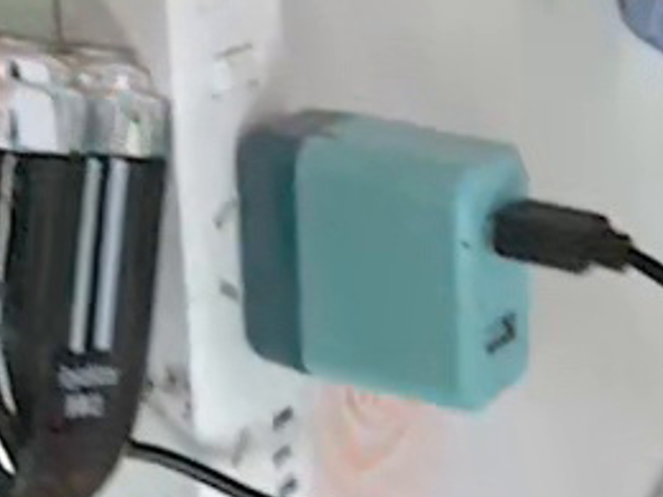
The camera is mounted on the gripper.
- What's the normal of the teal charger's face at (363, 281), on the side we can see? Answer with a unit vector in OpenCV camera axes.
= x=-0.50, y=0.27, z=-0.82
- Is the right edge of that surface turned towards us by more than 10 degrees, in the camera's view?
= Yes.
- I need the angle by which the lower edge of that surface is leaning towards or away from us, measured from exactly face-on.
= 19 degrees away.
